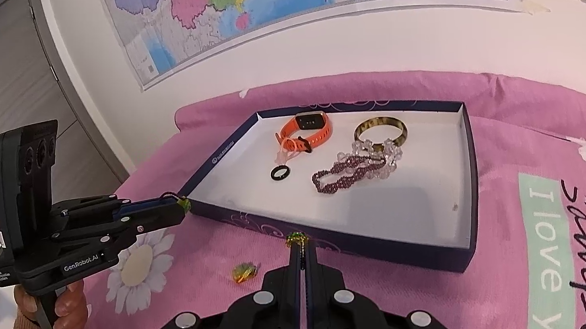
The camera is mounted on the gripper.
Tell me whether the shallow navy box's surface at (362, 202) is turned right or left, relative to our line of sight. Left.
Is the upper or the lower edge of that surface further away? Upper.
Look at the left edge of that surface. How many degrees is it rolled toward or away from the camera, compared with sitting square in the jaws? 19 degrees away.
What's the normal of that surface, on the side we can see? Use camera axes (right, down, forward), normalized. (-0.34, -0.74, -0.58)
